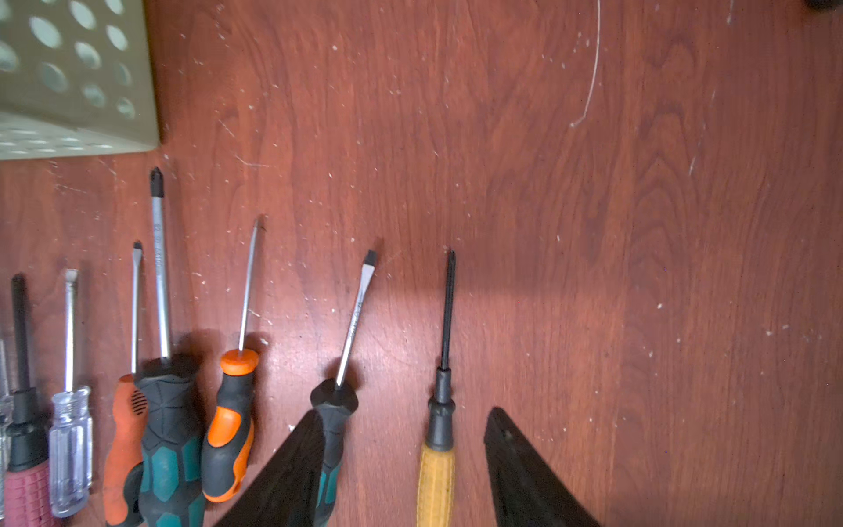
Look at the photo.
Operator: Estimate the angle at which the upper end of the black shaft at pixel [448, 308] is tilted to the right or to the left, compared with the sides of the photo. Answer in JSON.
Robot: {"direction": "right", "degrees": 4}
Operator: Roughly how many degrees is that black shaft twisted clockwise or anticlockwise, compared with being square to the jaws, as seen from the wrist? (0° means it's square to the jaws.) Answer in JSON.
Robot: {"direction": "clockwise", "degrees": 3}
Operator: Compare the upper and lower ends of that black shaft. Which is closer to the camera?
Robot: Upper
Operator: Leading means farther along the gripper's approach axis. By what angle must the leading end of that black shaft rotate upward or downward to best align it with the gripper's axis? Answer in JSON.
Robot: {"turn": "down", "degrees": 70}
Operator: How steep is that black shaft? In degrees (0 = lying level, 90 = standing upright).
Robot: 0 degrees
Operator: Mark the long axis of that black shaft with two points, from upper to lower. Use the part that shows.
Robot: [452, 250] and [443, 369]
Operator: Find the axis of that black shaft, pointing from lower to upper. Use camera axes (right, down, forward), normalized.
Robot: (0.07, -0.99, -0.12)
